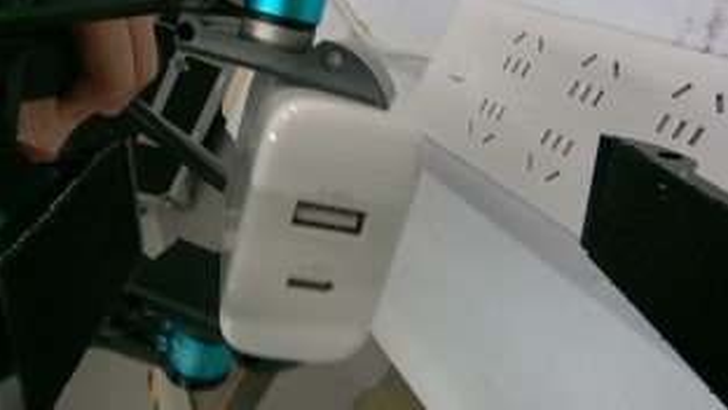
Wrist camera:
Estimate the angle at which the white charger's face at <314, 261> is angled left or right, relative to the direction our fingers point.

right by 4 degrees

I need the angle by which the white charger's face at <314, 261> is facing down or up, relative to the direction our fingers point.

down by 1 degree

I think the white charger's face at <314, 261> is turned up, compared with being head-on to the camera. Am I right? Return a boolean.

false

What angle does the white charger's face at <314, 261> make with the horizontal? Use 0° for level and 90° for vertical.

70 degrees

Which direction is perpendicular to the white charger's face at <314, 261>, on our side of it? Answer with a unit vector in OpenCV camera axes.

x=0.18, y=0.47, z=-0.87

